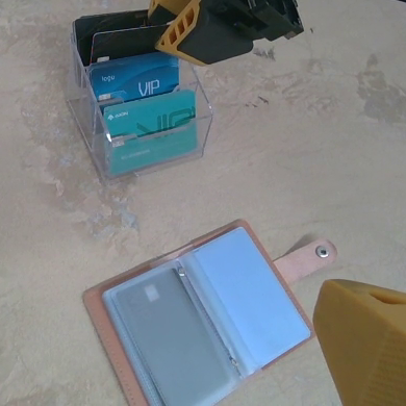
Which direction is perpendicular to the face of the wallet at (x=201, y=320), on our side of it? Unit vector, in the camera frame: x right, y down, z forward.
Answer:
[0.42, -0.39, -0.82]
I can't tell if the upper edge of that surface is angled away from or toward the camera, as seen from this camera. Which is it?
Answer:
away from the camera
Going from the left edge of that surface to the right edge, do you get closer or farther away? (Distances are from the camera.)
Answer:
farther away
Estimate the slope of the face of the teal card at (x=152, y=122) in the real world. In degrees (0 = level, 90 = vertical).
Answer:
44°
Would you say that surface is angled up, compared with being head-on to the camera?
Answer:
no
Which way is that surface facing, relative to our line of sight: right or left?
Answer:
right
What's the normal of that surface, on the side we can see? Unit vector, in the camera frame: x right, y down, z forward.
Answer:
[0.61, 0.32, -0.73]
